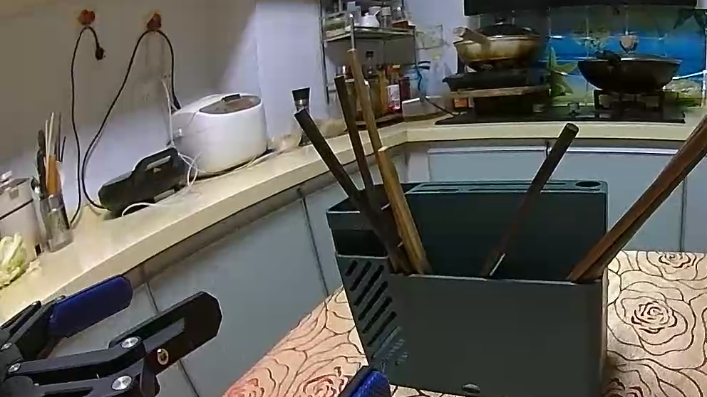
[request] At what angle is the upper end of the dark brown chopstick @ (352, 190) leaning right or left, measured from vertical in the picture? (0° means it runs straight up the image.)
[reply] left by 36°
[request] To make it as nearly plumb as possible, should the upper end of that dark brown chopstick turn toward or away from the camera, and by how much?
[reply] turn it away from the camera by 11°
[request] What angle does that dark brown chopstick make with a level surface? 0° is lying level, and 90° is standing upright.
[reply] 63°
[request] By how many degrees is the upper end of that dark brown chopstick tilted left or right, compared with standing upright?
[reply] left by 25°
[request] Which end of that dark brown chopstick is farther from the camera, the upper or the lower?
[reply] lower
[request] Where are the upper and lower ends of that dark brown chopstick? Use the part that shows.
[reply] (297, 111) and (411, 266)
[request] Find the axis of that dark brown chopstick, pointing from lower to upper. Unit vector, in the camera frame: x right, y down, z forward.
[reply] [-0.57, -0.73, -0.37]
